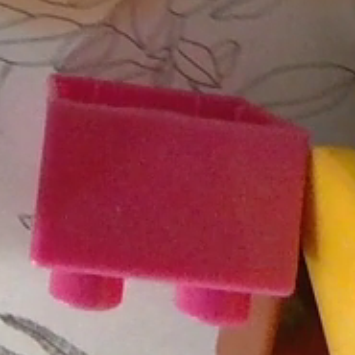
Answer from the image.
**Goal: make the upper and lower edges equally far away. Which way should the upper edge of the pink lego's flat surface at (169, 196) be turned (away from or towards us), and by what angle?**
turn it 14 deg away from us

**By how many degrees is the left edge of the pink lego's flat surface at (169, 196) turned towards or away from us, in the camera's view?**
9 deg towards us

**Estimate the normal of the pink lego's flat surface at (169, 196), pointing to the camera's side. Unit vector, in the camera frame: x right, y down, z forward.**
[0.16, 0.21, -0.96]

